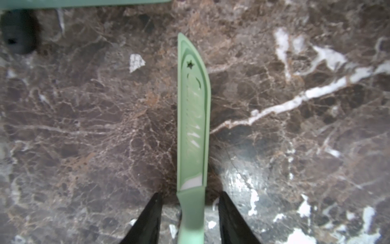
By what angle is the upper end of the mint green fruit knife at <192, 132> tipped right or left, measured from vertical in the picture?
0 degrees.
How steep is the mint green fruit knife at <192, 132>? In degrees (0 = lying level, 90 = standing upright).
4 degrees.
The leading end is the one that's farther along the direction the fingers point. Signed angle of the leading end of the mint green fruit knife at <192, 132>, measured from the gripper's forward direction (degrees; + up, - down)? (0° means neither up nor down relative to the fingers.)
71
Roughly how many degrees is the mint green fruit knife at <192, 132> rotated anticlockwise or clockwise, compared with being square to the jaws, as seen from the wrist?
0 degrees.
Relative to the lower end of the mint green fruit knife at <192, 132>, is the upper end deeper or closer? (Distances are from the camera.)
Closer.
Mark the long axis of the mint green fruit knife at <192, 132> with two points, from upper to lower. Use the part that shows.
<192, 33> and <193, 243>
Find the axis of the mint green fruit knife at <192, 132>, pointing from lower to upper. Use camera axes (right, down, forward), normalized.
[0.00, -0.99, -0.14]
